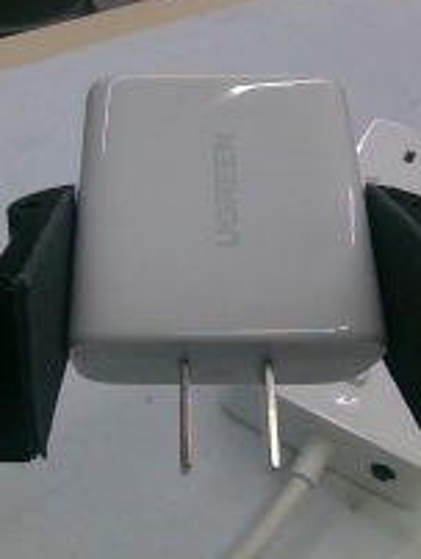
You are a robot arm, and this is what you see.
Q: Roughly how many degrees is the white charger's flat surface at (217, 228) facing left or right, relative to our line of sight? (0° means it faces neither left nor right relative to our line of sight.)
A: 5° right
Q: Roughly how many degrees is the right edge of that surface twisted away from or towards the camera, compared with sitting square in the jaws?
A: 0°
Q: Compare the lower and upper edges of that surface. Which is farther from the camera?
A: The upper edge
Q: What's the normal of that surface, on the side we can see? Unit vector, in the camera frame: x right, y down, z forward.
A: x=0.07, y=-0.43, z=-0.90
